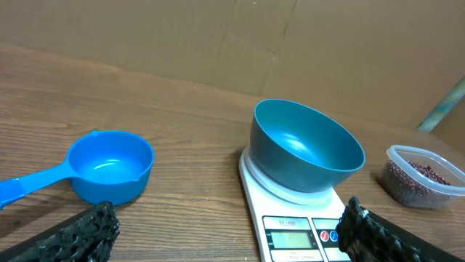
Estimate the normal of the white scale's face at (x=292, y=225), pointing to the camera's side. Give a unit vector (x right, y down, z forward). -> x=0.31, y=-0.74, z=-0.60
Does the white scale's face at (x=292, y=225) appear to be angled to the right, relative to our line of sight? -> yes
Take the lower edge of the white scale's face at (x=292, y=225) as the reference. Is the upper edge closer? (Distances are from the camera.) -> no
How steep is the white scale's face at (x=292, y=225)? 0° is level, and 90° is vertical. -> 6°
